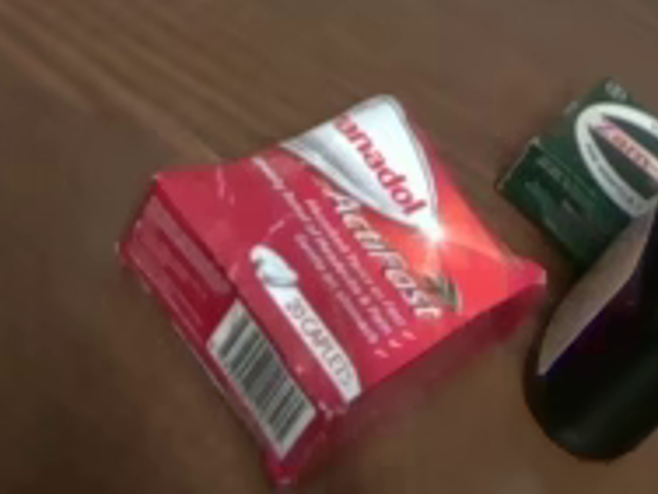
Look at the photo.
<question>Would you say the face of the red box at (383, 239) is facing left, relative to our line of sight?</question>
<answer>nope</answer>
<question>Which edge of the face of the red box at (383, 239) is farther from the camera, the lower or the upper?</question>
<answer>upper</answer>
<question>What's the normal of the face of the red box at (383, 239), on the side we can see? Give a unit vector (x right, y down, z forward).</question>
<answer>[0.42, -0.56, -0.71]</answer>
